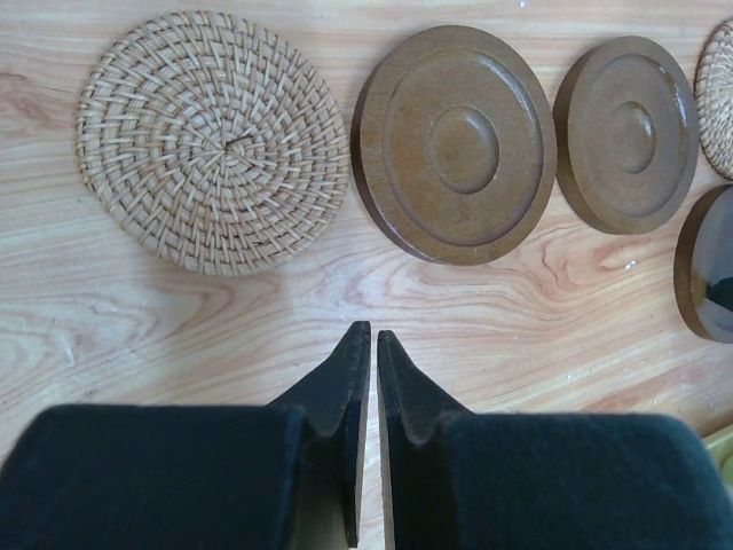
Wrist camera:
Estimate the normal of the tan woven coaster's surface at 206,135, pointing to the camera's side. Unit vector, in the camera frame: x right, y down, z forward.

x=0.38, y=0.04, z=-0.92

